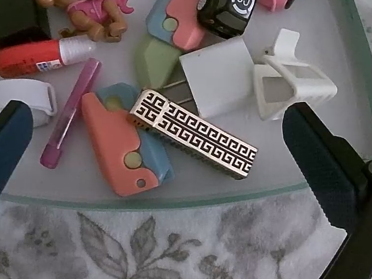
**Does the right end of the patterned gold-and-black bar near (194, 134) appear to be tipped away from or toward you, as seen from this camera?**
away

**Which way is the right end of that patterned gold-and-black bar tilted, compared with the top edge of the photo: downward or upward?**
down

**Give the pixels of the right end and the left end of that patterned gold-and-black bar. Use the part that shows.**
(253, 165) and (136, 100)

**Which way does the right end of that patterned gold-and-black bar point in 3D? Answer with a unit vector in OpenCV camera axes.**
(0.85, 0.50, 0.19)

